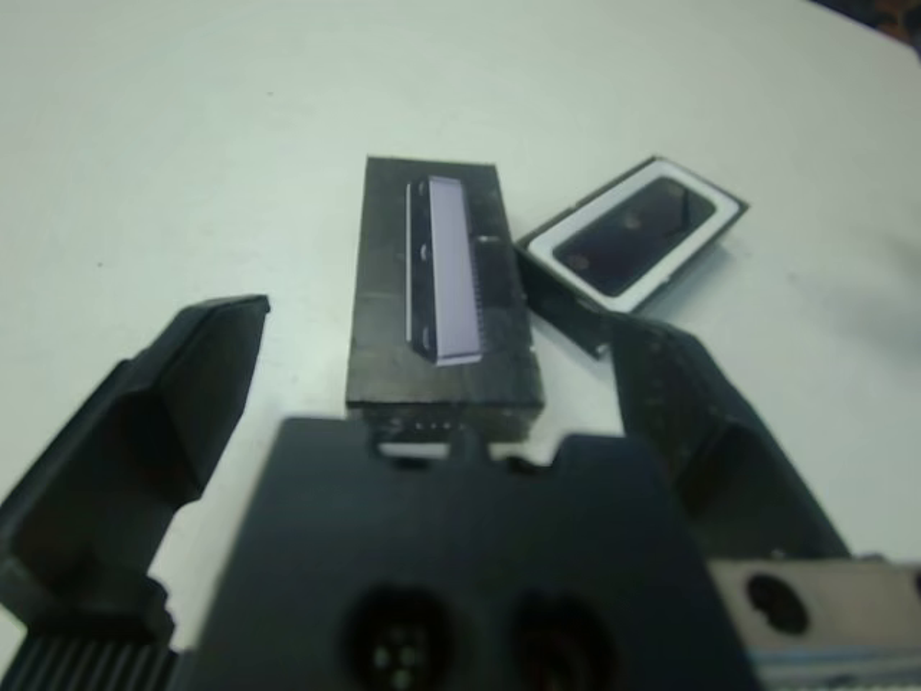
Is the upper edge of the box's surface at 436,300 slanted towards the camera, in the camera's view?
Nope.
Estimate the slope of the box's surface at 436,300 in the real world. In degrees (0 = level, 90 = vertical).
1°.
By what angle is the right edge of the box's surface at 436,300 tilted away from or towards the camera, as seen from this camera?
8° away from the camera.
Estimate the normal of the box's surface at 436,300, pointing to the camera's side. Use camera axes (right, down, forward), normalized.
x=0.15, y=-0.56, z=-0.82
